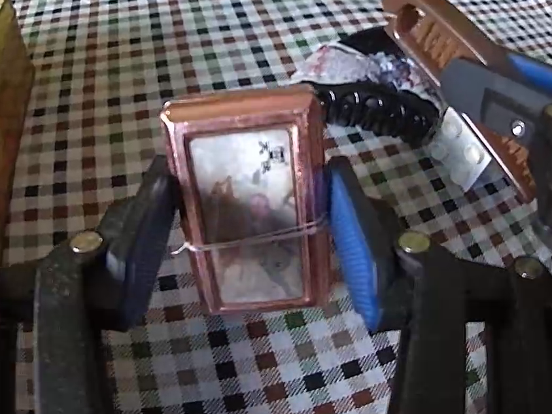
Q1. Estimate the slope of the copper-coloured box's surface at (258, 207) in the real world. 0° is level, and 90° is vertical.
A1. 57°

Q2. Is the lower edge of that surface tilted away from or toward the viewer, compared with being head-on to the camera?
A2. away

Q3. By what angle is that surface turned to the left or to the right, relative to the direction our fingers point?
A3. 1° right

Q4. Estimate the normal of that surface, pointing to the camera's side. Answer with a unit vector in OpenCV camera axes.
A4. [0.09, 0.49, -0.87]

